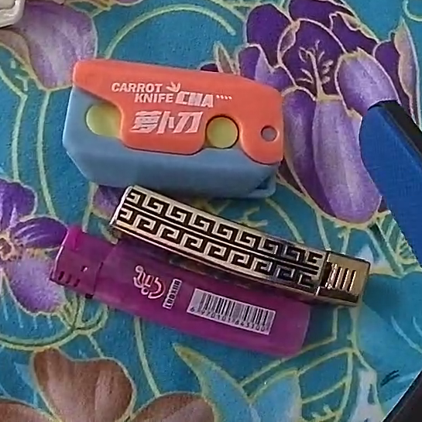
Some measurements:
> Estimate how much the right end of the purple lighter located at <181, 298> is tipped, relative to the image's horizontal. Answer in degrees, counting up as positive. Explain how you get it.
Ends: right <308, 332>; left <58, 248>
Result: -19
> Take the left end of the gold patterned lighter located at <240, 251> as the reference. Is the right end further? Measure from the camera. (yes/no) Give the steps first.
Ends: right <364, 288>; left <119, 201>
Axis, left to right (right, down, forward): (0.92, 0.39, 0.08)
Result: yes
